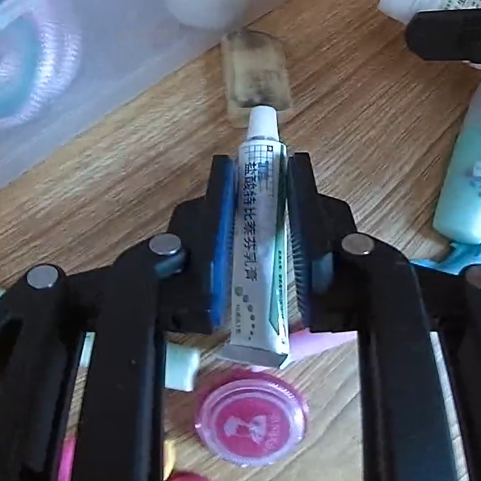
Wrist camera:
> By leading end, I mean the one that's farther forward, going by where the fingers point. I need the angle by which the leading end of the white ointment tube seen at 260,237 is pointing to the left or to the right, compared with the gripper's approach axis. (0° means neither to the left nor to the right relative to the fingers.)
to the right by 2 degrees
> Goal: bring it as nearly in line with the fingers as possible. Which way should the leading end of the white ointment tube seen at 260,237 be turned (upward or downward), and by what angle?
turn it downward by 30 degrees
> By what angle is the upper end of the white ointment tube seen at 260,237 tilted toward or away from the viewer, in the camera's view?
away from the viewer by 22 degrees
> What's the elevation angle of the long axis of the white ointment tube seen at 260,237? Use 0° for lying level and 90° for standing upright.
11 degrees
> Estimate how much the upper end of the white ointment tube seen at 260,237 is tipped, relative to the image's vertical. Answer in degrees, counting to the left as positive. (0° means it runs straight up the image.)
-2
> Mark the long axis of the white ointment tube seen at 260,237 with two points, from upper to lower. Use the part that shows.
265,105 and 255,367
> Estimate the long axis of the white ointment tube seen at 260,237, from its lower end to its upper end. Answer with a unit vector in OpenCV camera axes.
[0.06, -0.94, 0.33]
